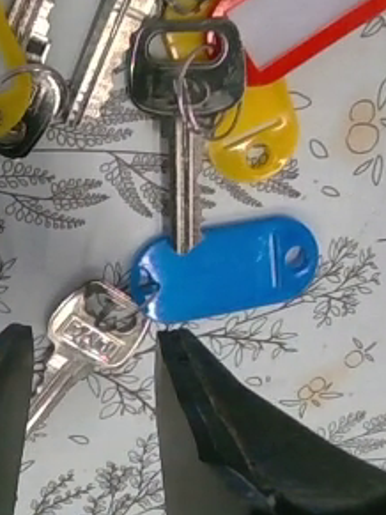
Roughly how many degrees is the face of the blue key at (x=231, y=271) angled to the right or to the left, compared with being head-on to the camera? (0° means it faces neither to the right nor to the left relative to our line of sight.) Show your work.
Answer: Normal (right, down, forward): [0.36, 0.25, -0.90]
Result: right by 25°
